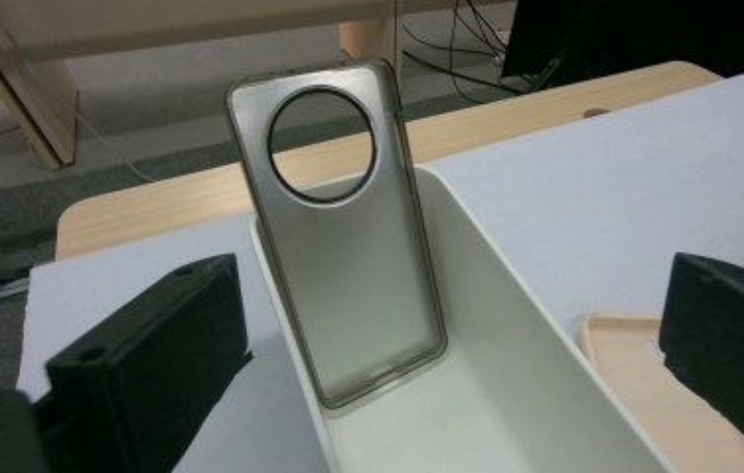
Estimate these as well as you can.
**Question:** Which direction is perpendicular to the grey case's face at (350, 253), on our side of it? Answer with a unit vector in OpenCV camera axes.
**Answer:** x=0.38, y=0.18, z=-0.91

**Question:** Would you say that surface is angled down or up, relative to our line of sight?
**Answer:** Down

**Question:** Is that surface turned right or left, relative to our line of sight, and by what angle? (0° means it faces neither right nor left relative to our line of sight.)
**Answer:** Right by 20 deg

